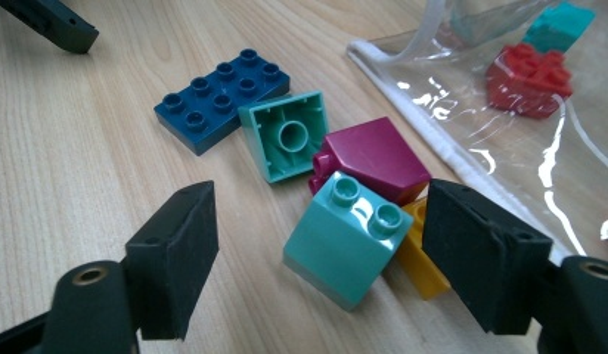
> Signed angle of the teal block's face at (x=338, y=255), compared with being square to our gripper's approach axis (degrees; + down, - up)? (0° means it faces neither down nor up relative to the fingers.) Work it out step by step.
Normal (right, down, forward): [-0.34, 0.21, -0.92]
Fingers: [-0.03, -0.31, 0.95]
Result: -5
